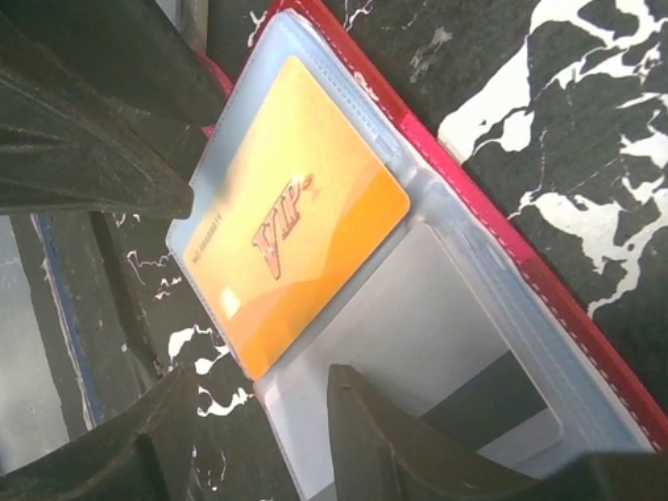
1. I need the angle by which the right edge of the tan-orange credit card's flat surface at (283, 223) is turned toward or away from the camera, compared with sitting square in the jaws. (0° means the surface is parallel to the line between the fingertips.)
49 deg toward the camera.
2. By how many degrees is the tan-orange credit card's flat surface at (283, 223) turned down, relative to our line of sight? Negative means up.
7
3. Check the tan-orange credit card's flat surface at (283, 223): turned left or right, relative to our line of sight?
Left.
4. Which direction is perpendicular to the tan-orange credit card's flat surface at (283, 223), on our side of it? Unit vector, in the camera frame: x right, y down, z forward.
(-0.67, 0.11, -0.73)
